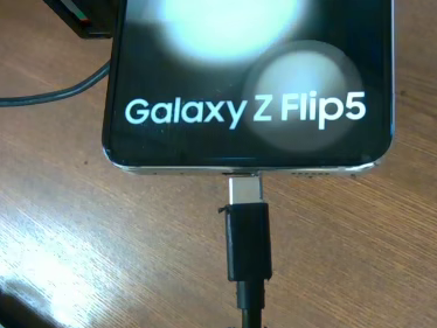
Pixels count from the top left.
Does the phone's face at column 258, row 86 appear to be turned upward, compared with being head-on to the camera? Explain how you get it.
Normal (right, down, forward): x=-0.20, y=-0.20, z=-0.96
Result: yes
